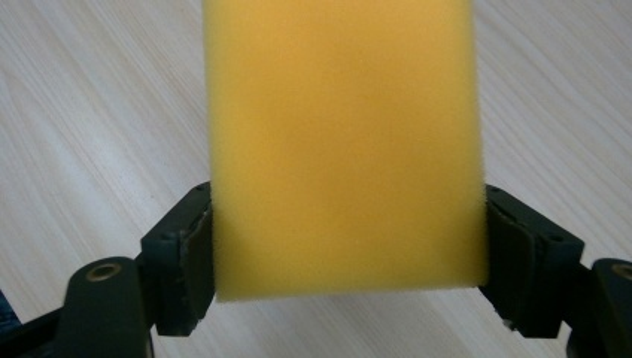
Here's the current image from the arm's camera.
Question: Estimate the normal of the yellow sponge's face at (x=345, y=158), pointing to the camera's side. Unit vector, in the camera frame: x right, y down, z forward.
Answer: [-0.01, -0.01, -1.00]

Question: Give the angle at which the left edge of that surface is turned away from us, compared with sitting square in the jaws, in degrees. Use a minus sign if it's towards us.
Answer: 1

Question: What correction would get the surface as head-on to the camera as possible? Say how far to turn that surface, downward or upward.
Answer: Turn it down by 4 degrees

